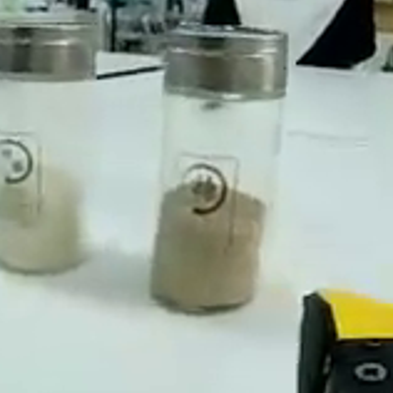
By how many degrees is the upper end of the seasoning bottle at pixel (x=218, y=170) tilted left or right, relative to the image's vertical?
4° right

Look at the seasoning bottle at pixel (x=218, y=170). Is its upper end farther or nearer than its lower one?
Nearer

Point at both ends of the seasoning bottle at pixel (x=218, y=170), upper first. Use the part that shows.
(x=223, y=26) and (x=203, y=313)

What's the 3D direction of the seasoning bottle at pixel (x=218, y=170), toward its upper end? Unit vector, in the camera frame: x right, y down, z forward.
(0.05, -0.94, -0.34)

